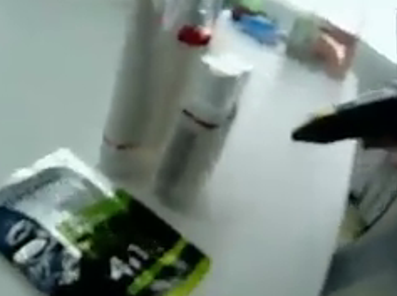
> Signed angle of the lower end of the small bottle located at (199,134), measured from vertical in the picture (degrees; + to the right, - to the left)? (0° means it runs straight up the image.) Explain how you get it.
Ends: lower (167,205); upper (226,61)
Result: -22
